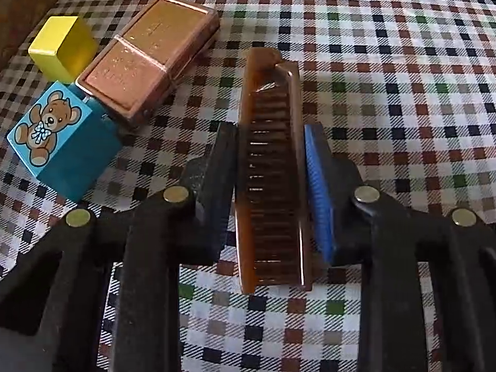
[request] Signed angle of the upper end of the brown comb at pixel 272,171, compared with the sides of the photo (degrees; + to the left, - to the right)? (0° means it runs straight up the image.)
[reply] 2
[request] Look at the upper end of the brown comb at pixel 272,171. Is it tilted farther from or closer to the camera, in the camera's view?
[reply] farther
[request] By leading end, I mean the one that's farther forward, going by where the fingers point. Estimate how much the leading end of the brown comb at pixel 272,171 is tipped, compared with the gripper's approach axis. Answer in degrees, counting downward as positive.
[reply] -39
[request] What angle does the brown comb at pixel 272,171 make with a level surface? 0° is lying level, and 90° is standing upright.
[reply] 5 degrees
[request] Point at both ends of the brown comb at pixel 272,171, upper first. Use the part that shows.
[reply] 268,47 and 275,293
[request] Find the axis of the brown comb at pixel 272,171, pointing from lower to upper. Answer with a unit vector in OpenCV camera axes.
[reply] (0.00, -0.98, 0.20)
